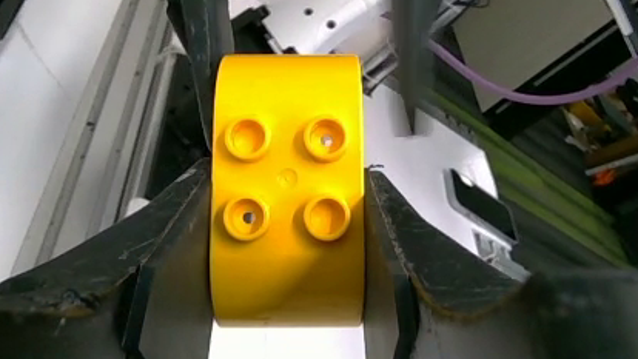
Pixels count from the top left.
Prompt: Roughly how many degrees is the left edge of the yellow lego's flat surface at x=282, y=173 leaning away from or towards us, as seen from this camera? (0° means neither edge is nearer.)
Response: away by 6 degrees

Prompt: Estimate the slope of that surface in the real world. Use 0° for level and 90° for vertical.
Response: 52 degrees

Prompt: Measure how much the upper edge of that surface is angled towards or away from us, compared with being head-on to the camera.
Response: away by 9 degrees

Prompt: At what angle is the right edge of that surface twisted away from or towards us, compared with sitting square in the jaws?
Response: towards by 3 degrees

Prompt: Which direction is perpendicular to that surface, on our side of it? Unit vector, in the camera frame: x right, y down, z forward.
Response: x=-0.04, y=-0.15, z=-0.99

